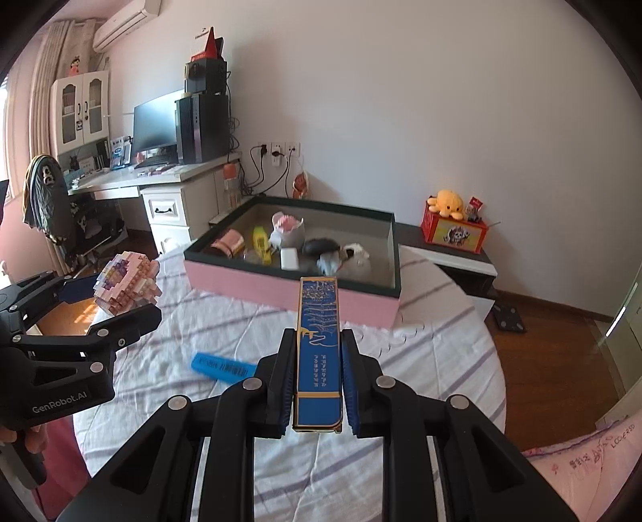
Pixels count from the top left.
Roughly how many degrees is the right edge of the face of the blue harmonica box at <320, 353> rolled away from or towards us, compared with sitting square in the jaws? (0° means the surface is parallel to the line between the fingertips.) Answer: 2 degrees towards
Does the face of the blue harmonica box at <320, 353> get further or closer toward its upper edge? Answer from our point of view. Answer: further
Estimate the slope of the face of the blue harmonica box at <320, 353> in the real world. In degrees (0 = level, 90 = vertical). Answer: 5 degrees
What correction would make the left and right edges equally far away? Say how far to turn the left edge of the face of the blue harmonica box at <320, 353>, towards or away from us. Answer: turn it 1 degree towards us
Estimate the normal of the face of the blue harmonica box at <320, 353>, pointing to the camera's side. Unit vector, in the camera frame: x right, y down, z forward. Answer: (-0.01, -0.82, -0.58)
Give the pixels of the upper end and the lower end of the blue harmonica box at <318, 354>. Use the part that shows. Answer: <318, 277> and <318, 431>
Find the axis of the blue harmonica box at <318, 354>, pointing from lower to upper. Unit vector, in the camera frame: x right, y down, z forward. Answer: (-0.01, -0.58, 0.81)
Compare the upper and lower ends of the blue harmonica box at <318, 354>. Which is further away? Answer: upper
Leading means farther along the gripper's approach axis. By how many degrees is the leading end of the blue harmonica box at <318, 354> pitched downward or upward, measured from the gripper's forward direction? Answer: 24 degrees up
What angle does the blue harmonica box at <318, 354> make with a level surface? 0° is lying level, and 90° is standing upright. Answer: 3 degrees
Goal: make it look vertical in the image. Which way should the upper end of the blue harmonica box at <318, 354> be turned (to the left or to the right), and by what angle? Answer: 0 degrees
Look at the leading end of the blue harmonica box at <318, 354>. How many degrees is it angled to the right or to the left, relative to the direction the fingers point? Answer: 0 degrees
